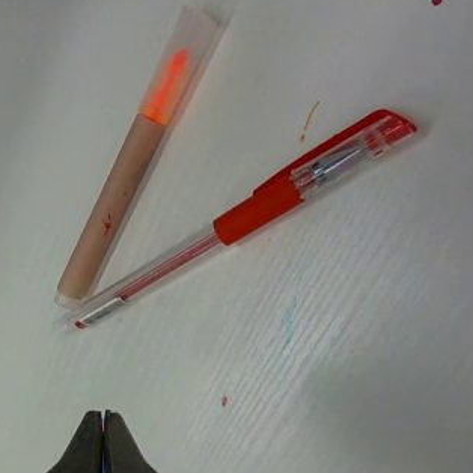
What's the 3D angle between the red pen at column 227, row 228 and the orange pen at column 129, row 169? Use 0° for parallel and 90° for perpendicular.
34 degrees.

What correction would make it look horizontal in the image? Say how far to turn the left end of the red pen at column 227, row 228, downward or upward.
Turn it 32 degrees upward.

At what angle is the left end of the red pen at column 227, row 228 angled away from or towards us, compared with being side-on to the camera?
24 degrees away from us.

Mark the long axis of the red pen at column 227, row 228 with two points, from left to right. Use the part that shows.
column 71, row 325 and column 409, row 114

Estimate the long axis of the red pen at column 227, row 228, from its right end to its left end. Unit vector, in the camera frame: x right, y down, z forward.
x=-0.80, y=0.48, z=0.36

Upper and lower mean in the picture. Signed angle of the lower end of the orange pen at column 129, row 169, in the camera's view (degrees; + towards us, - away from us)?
-2

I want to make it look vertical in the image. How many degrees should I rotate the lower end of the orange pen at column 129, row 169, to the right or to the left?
Turn it 26 degrees to the right.

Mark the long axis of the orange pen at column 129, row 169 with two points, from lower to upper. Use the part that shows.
column 62, row 305 and column 206, row 14

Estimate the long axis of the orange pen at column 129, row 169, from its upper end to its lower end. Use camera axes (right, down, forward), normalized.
x=-0.48, y=0.87, z=0.05

